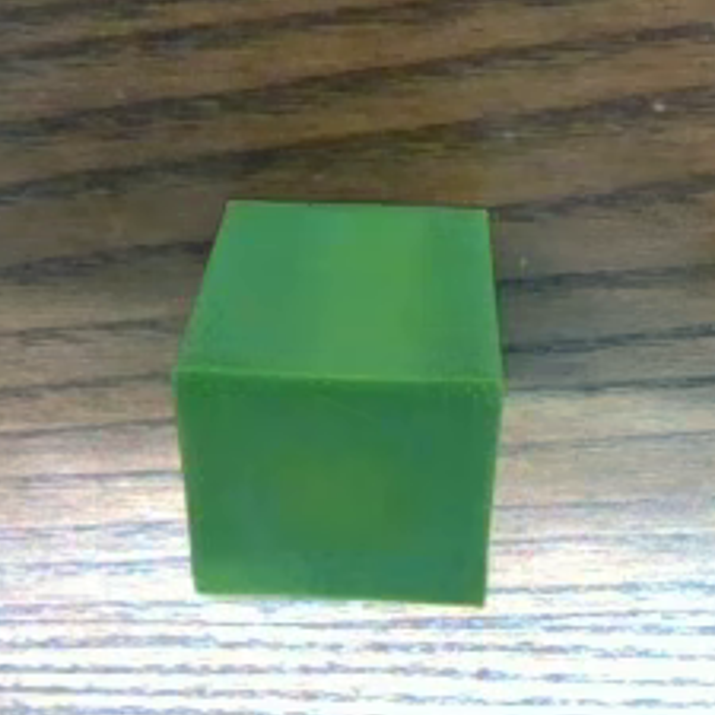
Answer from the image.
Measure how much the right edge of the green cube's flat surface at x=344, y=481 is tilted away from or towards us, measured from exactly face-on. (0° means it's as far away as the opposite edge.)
Towards by 4 deg
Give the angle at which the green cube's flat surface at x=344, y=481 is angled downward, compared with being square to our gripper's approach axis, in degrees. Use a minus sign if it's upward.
-3
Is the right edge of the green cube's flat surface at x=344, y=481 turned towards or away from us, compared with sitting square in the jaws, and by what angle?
Towards by 1 deg
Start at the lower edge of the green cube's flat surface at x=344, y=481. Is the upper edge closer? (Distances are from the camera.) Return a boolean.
True
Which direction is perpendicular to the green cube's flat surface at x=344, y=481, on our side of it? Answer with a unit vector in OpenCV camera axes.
[-0.05, 0.58, -0.81]
